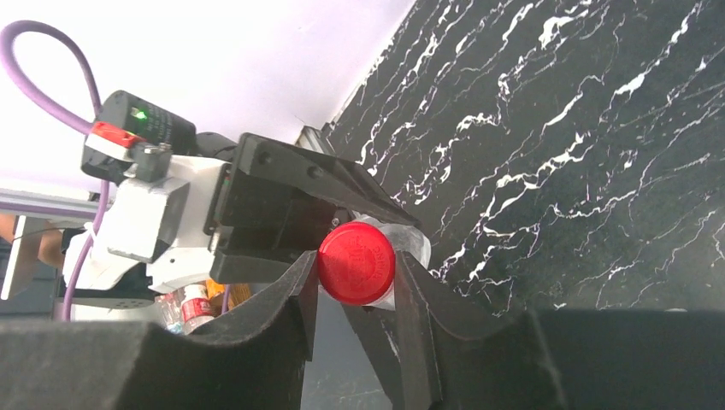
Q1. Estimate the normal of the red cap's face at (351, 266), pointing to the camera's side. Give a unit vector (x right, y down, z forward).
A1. [0.00, -0.11, -0.99]

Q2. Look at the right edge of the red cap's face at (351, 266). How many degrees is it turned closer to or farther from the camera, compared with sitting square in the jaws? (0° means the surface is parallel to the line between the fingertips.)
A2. 1° closer

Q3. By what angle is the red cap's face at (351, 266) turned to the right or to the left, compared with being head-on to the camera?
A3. 2° left

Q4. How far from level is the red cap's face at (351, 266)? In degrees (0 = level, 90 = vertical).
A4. 46°

